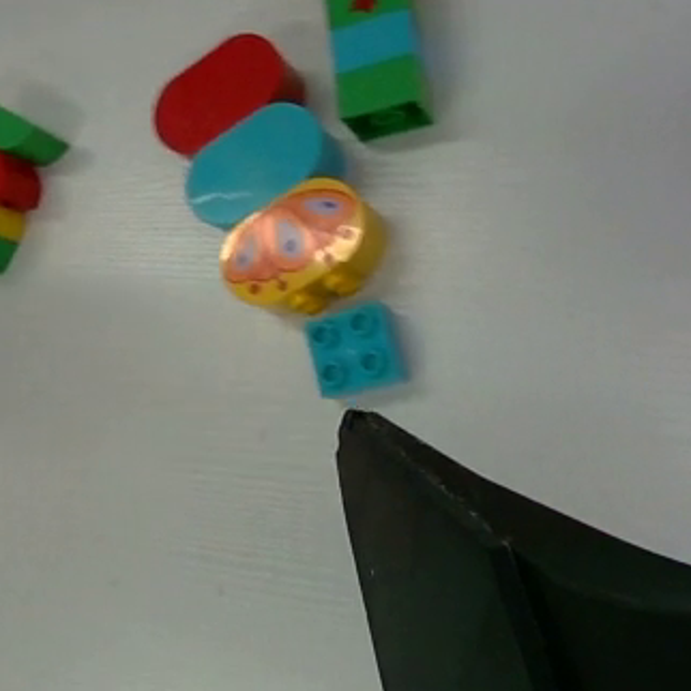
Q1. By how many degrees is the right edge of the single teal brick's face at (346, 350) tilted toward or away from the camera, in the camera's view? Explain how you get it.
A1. Normal (right, down, forward): [-0.28, -0.12, -0.95]
Result: 16° toward the camera.

